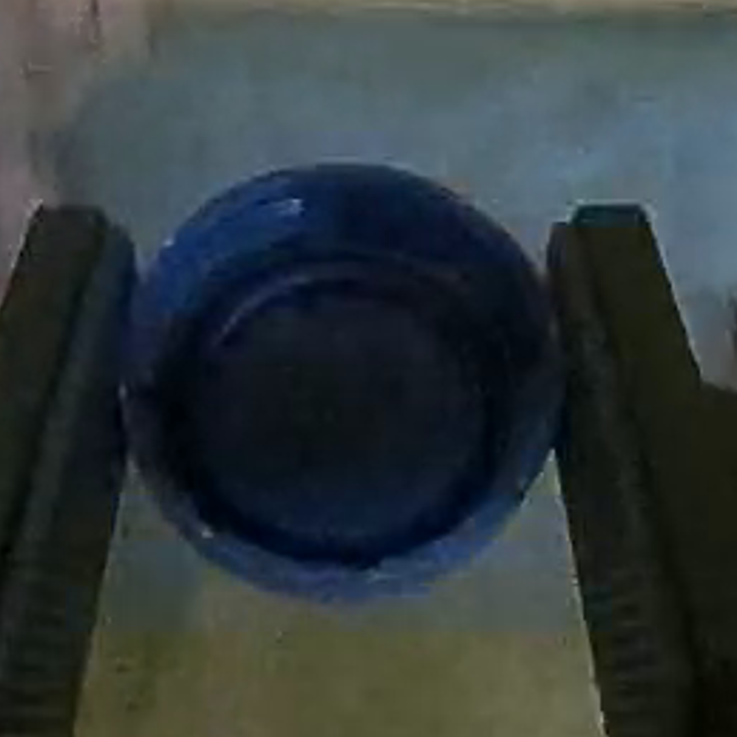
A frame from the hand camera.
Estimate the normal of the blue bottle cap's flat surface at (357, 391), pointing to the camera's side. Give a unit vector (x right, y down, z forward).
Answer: [-0.07, -0.09, -0.99]
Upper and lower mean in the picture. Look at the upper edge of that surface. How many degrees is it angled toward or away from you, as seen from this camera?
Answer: Away by 5 deg
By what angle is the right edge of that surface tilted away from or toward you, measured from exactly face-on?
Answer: Toward by 5 deg
